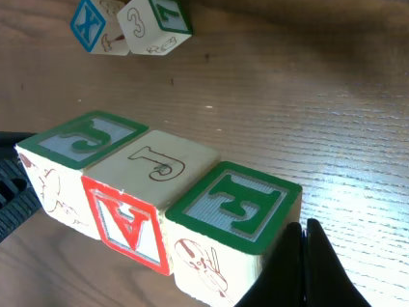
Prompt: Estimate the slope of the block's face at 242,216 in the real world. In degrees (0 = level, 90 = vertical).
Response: 73°

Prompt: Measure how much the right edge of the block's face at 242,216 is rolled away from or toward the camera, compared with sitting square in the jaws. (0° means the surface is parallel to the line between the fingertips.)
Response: Away by 6°

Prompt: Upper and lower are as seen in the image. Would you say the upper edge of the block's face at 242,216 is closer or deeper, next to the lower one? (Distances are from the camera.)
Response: Deeper

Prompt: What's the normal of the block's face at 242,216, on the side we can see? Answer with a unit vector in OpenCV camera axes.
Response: x=-0.04, y=-0.80, z=-0.59

